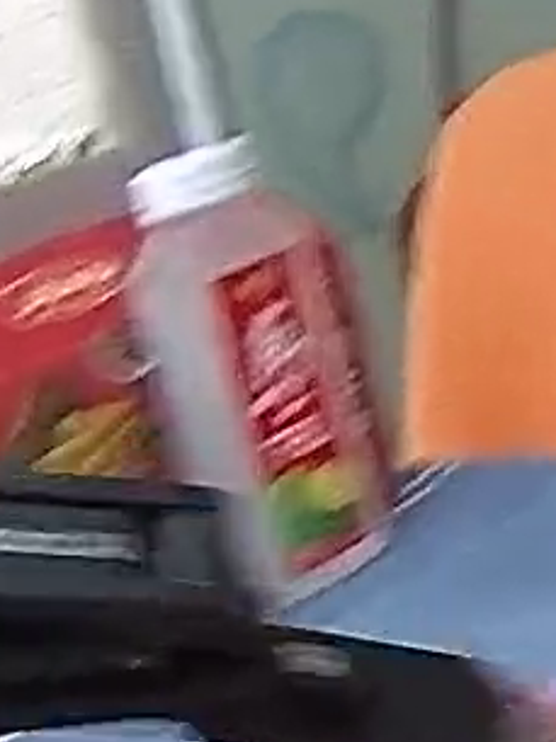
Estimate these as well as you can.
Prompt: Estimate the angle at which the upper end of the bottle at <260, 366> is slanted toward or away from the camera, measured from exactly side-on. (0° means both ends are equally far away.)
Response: Toward by 7 deg

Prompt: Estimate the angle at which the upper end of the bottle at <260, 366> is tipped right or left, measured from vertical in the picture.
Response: Left by 19 deg

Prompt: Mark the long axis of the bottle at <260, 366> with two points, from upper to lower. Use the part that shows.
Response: <190, 149> and <336, 582>

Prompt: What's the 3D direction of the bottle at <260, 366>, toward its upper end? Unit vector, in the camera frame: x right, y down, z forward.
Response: (-0.33, -0.94, -0.12)

